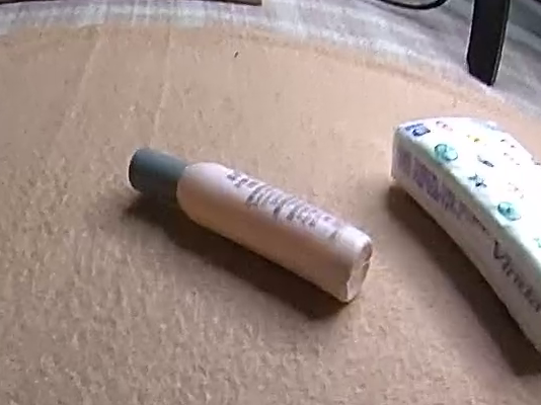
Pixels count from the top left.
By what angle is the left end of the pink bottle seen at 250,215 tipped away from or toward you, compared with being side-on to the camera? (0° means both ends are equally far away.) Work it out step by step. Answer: Ends: left 129,161; right 365,282
Axis, right to left (right, down, forward): [-0.85, -0.38, 0.36]
Result: 23 degrees away from me
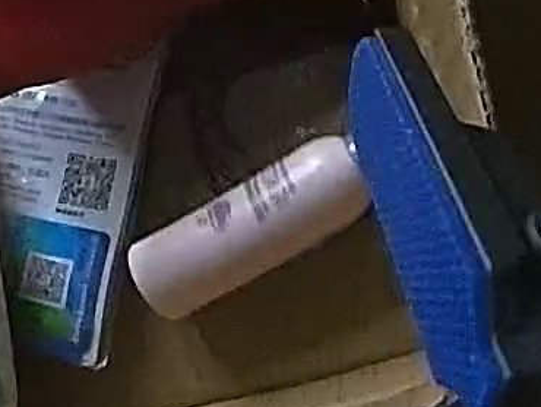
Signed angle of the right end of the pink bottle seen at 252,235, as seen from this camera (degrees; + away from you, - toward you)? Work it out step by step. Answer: Ends: right 365,175; left 136,289
Axis, left to right (right, down, forward): [0.88, -0.46, -0.09]
Result: -7
